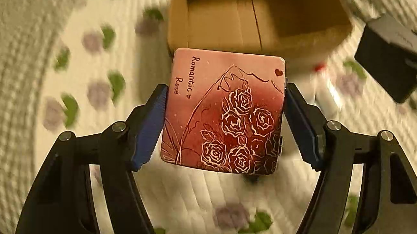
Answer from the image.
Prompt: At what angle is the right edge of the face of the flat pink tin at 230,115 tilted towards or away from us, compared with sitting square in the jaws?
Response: towards us by 4 degrees

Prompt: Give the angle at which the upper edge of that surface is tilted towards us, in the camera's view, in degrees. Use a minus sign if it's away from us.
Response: -2

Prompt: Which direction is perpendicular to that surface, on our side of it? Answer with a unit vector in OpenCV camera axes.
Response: [-0.13, -0.02, -0.99]

